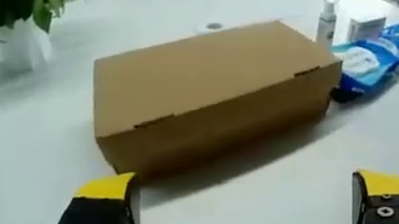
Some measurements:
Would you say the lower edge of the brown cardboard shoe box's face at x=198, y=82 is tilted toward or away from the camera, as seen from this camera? Toward.
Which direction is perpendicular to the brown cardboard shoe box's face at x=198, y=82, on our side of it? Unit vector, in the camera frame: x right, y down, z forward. x=-0.11, y=-0.73, z=-0.68
